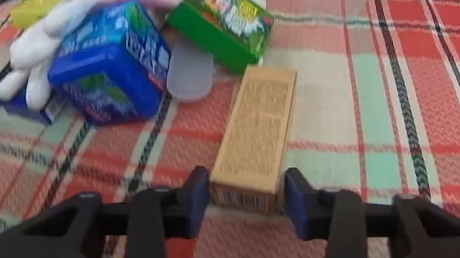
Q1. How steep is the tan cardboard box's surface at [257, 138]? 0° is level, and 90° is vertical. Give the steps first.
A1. Normal (right, down, forward): (-0.12, -0.60, -0.79)
Up: (-0.10, -0.61, -0.79)
Result: 1 degree

